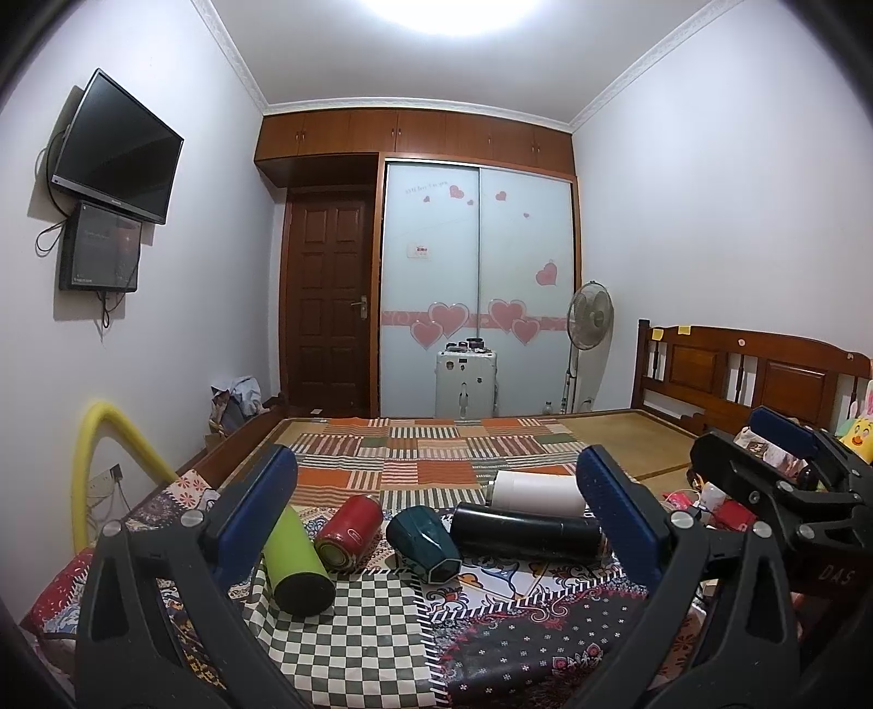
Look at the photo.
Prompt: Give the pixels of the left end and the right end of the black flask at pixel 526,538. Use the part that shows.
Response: 448,526 and 603,543

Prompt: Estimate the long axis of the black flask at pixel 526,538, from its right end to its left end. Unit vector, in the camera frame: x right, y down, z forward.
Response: [-0.94, -0.04, 0.35]

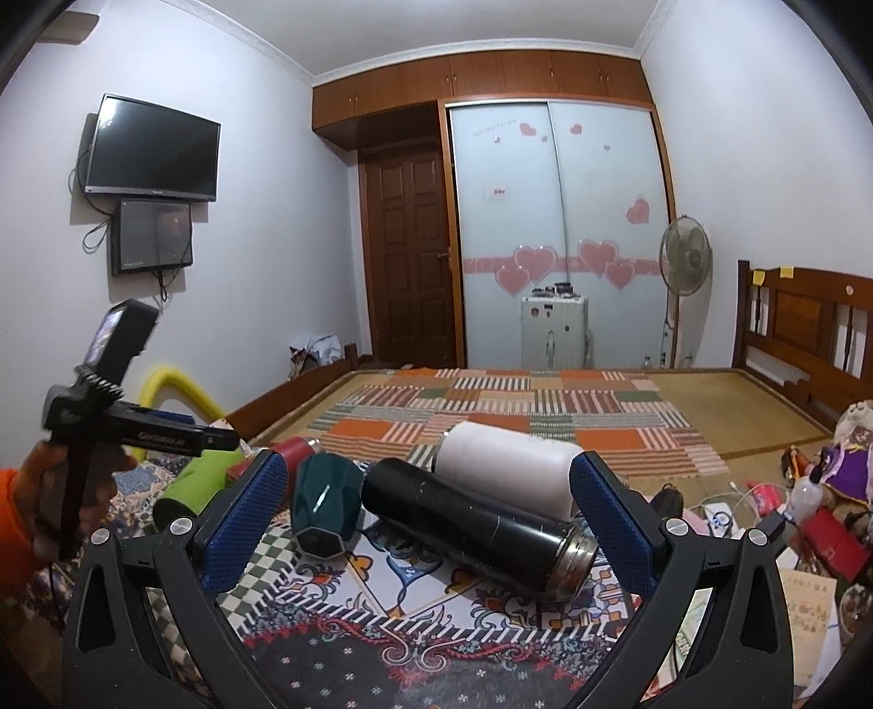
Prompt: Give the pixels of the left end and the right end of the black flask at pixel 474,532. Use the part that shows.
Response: 365,474 and 586,579

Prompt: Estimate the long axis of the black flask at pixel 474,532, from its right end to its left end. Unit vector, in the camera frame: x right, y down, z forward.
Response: [-0.75, -0.11, 0.65]

